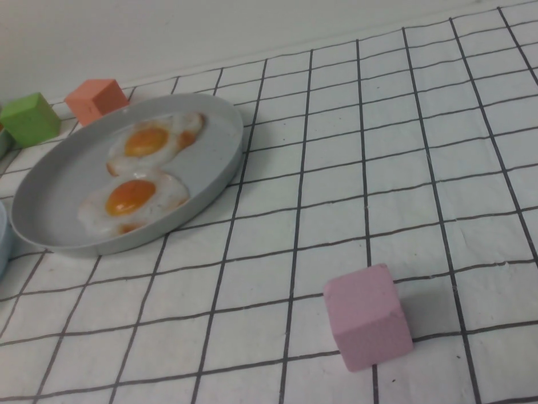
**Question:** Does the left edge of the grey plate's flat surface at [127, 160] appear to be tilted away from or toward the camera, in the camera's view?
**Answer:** away from the camera

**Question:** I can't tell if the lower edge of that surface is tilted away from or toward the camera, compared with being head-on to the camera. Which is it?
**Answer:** toward the camera

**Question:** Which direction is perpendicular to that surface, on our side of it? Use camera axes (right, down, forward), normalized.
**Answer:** x=-0.37, y=-0.69, z=-0.62

